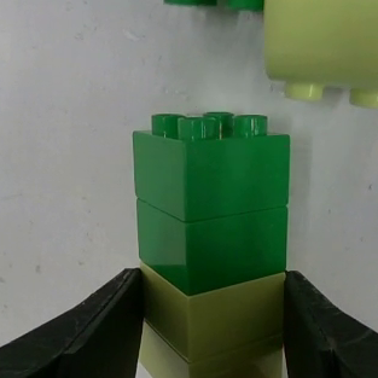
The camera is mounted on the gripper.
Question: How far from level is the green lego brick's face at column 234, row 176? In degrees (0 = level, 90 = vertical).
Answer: 43°

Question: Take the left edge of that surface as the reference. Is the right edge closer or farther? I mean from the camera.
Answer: farther

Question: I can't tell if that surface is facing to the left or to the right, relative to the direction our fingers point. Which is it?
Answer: right

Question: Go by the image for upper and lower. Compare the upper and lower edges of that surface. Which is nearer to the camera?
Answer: upper

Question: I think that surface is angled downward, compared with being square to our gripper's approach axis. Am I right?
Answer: no

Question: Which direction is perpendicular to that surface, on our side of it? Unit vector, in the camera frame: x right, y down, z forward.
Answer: x=0.41, y=0.19, z=-0.89

